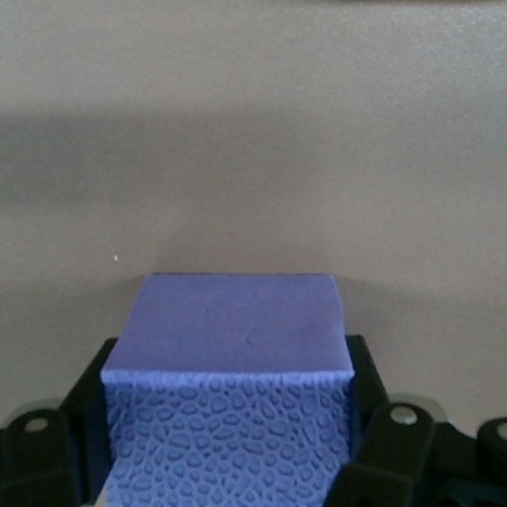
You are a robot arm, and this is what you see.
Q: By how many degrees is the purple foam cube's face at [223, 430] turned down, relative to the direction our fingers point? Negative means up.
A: 0
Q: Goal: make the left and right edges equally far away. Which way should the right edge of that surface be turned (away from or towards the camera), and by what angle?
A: turn it 3° away from the camera
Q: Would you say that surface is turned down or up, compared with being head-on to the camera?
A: down
